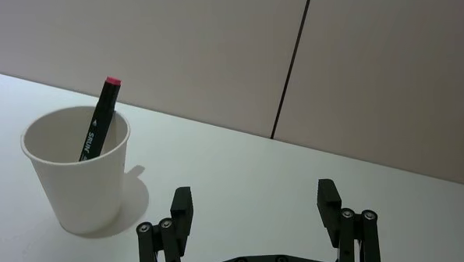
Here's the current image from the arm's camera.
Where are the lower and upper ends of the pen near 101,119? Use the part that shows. 88,162 and 114,78
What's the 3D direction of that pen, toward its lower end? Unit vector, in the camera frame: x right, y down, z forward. x=-0.30, y=0.95, z=0.10
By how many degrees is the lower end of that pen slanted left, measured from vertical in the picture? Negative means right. 17
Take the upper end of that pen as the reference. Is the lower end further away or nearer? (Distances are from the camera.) further away
